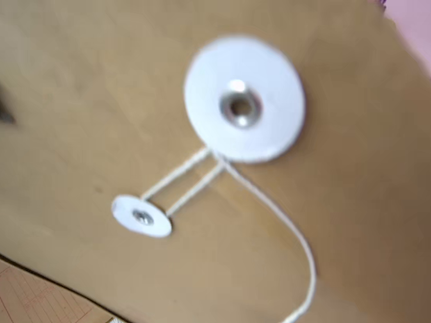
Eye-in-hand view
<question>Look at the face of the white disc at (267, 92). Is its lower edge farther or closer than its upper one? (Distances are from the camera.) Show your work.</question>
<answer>Normal (right, down, forward): x=-0.29, y=0.49, z=-0.82
Result: Farther.</answer>
